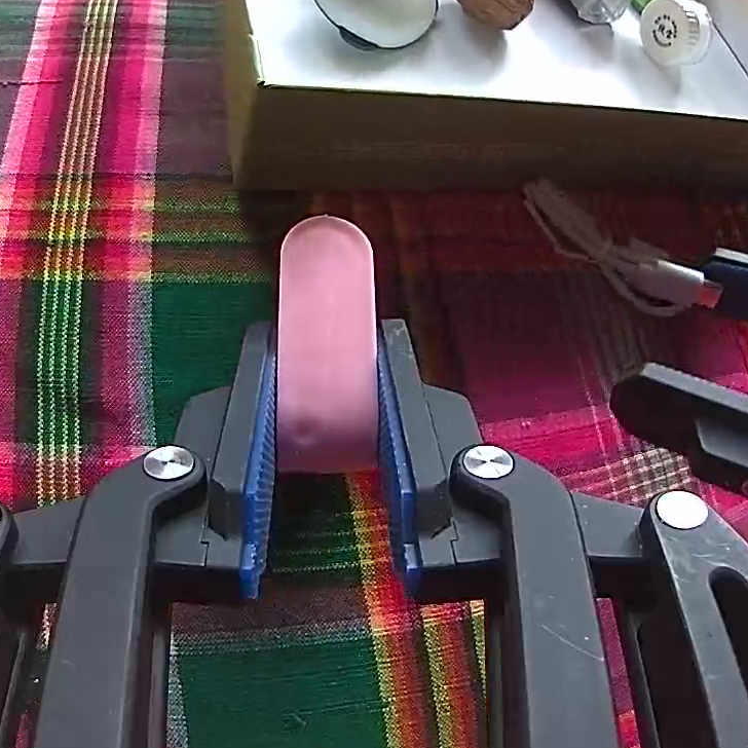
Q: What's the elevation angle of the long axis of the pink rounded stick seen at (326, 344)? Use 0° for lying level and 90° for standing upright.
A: 6 degrees
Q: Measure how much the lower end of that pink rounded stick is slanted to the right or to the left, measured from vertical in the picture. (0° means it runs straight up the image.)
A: left by 1 degree
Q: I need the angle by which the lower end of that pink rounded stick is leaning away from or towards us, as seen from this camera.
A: towards by 16 degrees
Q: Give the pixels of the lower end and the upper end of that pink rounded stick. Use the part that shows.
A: (324, 473) and (328, 216)
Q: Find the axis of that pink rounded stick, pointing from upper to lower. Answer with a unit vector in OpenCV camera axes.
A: [0.01, 0.98, -0.22]
